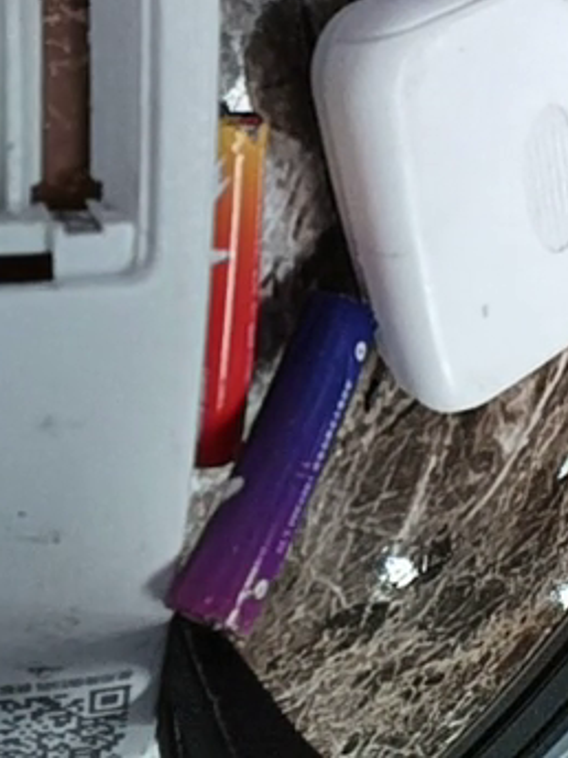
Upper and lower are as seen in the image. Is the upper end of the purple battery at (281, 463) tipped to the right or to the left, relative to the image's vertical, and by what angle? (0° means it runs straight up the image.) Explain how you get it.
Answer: Ends: upper (348, 298); lower (202, 623)
Result: 24 degrees right
